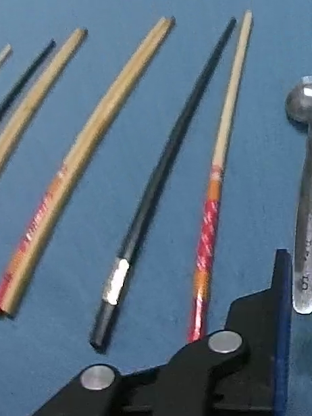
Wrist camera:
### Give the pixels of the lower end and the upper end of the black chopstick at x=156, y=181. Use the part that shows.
x=94, y=350 and x=234, y=18

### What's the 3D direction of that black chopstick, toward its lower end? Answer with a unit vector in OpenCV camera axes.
x=-0.34, y=0.82, z=-0.47

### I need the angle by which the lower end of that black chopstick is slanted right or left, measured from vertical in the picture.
23° left

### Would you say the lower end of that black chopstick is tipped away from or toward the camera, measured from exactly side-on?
toward

